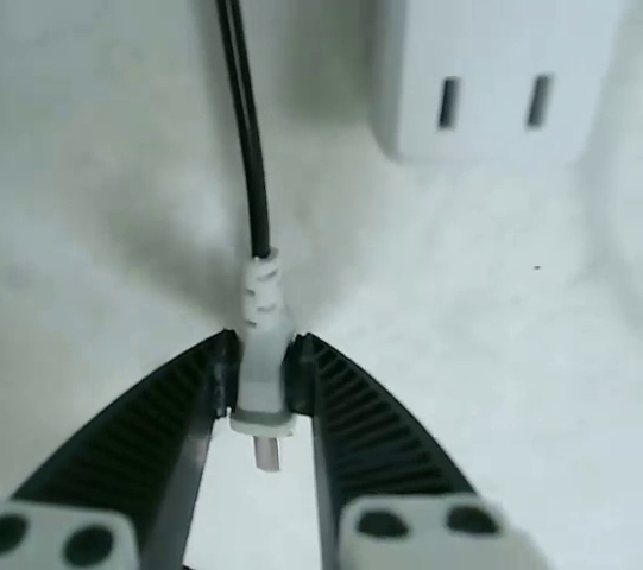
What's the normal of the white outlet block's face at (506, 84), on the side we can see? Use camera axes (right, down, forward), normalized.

x=0.02, y=0.51, z=-0.86

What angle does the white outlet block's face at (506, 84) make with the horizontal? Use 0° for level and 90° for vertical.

2°

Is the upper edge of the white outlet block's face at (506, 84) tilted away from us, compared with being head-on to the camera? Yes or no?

No

